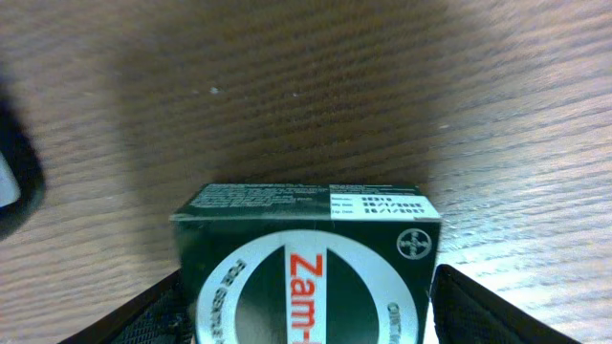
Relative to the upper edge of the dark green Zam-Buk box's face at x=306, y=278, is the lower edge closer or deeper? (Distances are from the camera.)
deeper

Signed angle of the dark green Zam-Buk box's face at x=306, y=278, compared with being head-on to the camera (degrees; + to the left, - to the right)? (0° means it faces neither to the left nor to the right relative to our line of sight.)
1

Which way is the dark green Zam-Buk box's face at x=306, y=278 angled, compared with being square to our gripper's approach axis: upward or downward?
up

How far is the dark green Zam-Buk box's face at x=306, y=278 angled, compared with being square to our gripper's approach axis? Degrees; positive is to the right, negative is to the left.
-1

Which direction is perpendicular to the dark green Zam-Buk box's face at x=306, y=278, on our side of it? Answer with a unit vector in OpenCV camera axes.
[-0.02, 0.23, -0.97]

